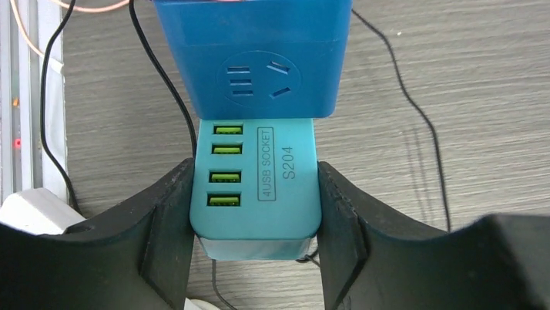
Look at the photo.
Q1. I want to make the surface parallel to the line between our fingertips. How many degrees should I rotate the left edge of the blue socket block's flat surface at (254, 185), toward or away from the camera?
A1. Turn it toward the camera by 1 degree.

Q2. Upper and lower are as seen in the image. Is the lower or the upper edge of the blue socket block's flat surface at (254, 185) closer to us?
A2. Lower.

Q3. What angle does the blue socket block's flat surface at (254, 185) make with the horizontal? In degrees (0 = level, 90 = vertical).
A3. 26 degrees.

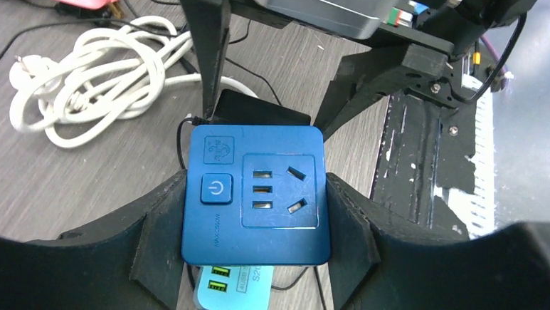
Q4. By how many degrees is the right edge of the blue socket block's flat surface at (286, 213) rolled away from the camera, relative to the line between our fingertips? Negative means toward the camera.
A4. 3

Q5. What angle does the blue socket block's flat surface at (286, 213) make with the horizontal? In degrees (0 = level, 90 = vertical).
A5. 13 degrees.

